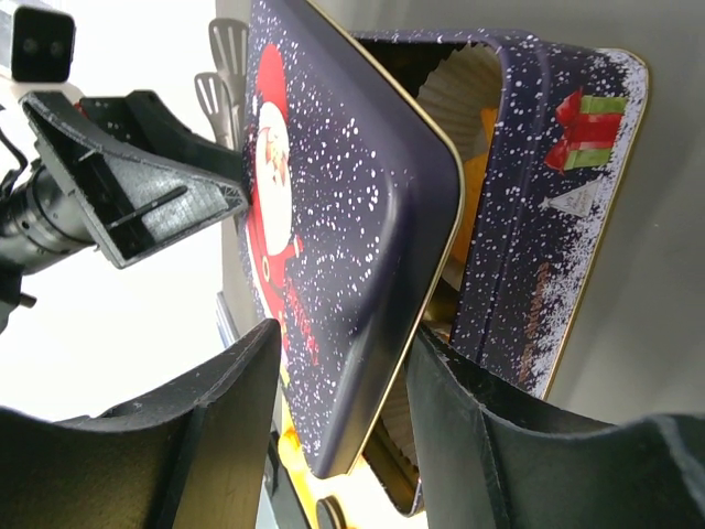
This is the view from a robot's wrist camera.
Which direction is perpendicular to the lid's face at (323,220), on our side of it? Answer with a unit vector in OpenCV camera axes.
(-0.91, 0.06, -0.42)
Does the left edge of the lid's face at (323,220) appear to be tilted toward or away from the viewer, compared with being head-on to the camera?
away
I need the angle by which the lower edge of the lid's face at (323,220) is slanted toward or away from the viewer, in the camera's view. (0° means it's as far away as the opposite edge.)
away by 4°
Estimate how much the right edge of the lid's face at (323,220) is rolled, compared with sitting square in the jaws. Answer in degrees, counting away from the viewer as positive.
-66
